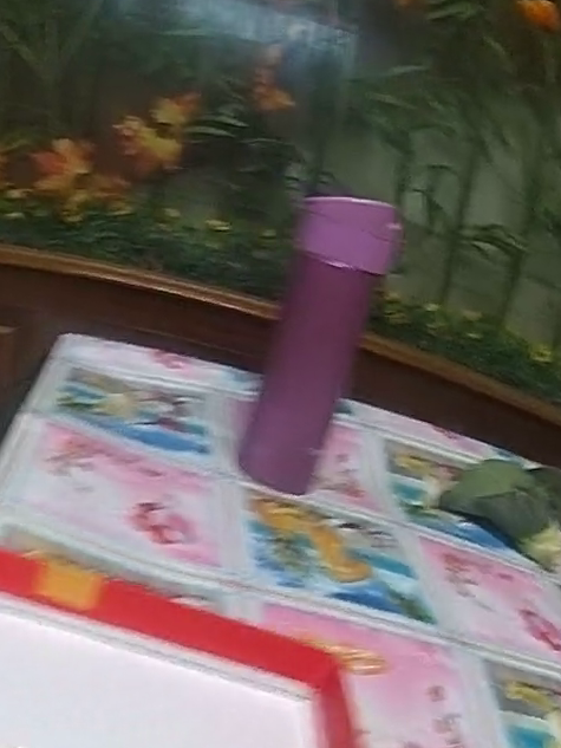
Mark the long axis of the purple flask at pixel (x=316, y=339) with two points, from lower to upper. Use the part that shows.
(x=269, y=487) and (x=354, y=191)

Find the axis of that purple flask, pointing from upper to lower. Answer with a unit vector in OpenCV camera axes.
(-0.29, 0.92, 0.25)

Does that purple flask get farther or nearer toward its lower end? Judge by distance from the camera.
Farther.

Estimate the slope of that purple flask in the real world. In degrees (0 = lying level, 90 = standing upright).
87°.

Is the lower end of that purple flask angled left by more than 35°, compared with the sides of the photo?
No.

